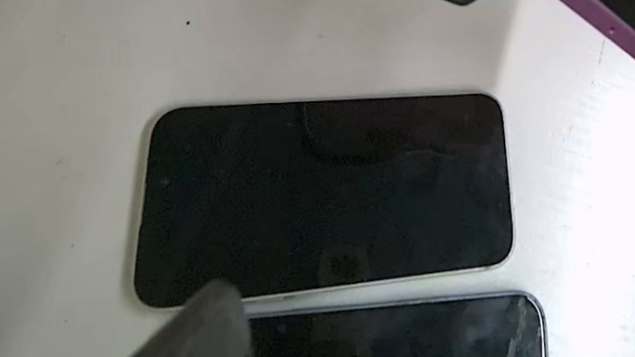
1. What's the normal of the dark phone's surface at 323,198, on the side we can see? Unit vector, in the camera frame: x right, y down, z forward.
[-0.05, -0.12, -0.99]
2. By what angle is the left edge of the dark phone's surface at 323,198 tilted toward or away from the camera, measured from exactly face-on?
away by 2°
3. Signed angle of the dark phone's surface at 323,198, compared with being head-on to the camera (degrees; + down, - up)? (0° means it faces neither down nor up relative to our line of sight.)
-5
